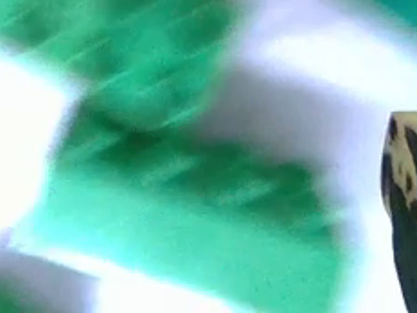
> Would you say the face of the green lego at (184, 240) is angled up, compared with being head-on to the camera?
No.
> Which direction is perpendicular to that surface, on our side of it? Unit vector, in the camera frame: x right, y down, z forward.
(0.03, 0.41, -0.91)
